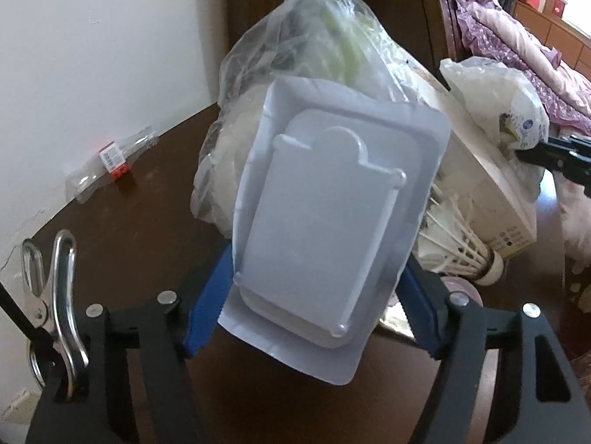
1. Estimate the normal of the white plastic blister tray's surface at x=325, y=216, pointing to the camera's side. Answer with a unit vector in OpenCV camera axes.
[-0.38, 0.04, -0.92]
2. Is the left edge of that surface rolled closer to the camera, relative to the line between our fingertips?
no
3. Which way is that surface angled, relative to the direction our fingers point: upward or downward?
up
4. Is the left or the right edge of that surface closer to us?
right
